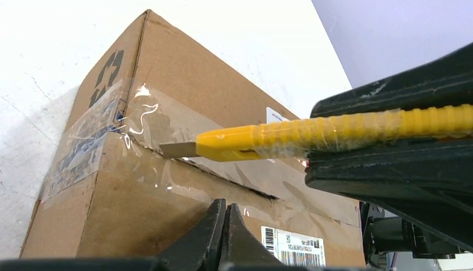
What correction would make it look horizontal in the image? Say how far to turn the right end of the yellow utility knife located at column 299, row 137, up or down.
turn it down by 7°
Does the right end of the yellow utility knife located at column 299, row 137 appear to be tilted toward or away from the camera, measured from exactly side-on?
toward
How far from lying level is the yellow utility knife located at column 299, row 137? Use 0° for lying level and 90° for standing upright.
68°
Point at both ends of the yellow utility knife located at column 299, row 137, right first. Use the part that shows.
column 472, row 118 and column 160, row 154
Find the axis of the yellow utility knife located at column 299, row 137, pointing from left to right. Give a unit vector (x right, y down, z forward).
x=0.93, y=-0.12, z=-0.35
